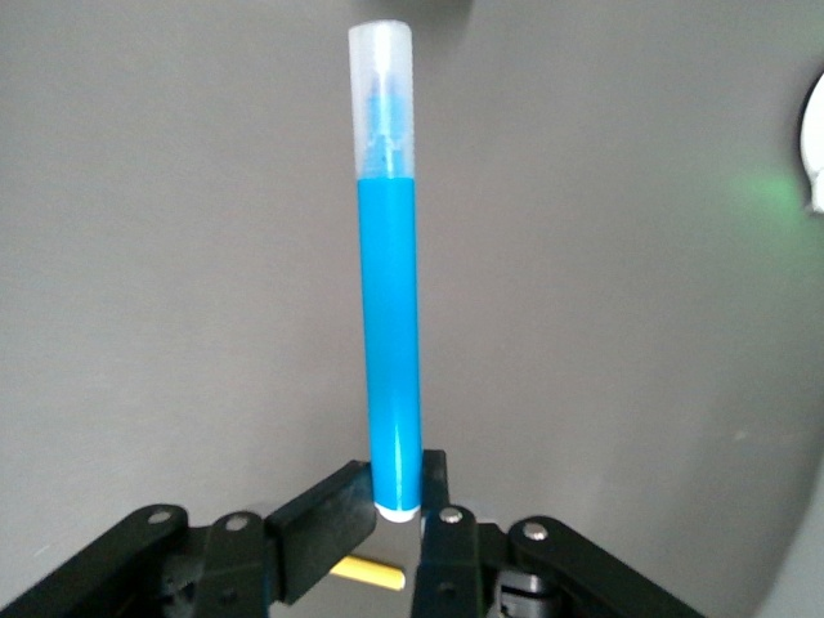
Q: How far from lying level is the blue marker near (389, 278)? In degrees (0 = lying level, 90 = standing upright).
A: 4 degrees
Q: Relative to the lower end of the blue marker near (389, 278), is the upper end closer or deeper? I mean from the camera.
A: Closer
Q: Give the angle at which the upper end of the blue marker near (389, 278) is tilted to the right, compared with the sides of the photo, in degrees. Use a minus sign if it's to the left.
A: -2
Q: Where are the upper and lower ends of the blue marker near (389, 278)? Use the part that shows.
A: (378, 21) and (399, 521)
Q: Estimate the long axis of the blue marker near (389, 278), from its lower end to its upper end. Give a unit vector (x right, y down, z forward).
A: [-0.03, -0.98, -0.19]
